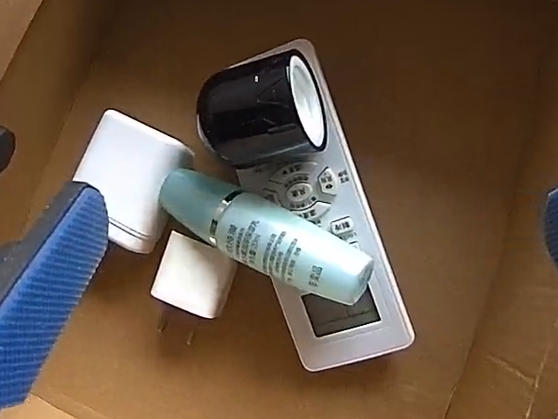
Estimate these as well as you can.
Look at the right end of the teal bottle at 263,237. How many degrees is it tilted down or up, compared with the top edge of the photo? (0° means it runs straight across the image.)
28° down
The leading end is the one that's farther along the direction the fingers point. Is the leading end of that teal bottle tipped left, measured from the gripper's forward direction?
yes
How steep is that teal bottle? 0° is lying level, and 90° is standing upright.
16°
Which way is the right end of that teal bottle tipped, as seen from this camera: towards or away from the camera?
towards
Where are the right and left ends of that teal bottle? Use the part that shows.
367,288 and 163,181
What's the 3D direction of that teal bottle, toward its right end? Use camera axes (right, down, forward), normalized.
x=0.83, y=0.41, z=-0.38
